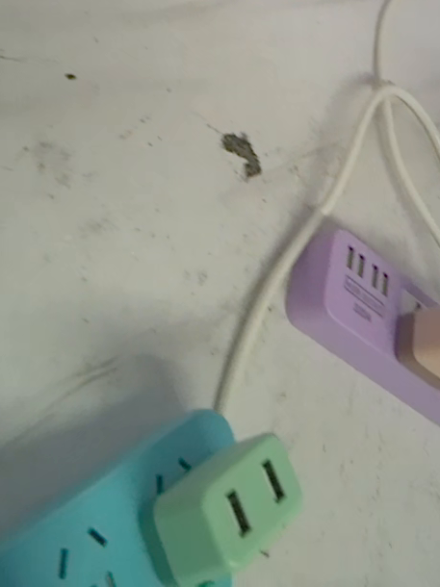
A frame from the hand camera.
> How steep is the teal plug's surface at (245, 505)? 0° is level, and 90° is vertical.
11°.
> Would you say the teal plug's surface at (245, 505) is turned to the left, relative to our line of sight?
No.
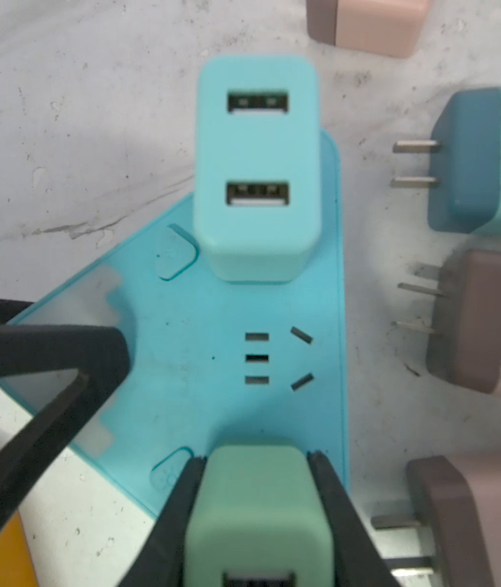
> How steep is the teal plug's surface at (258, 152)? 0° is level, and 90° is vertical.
11°.
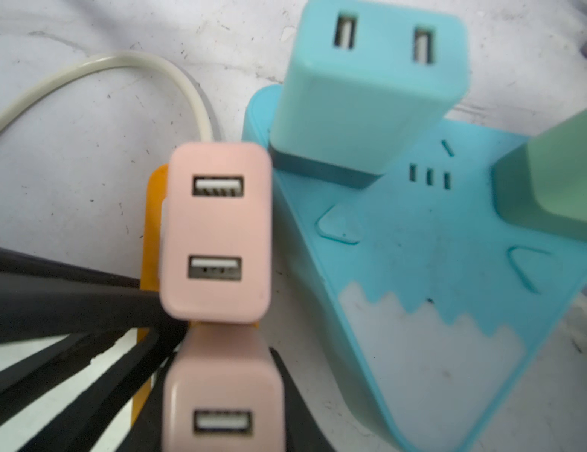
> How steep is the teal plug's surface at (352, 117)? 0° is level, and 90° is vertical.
77°.
